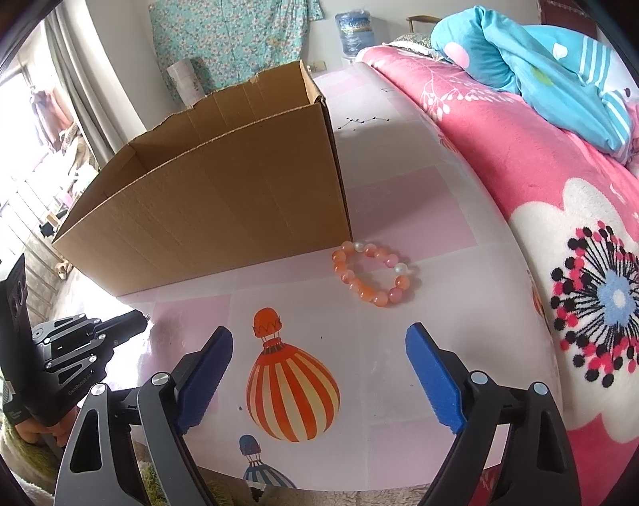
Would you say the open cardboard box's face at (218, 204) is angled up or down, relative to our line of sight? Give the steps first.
Normal (right, down, forward): (0.10, 0.80, -0.59)
Result: Down.
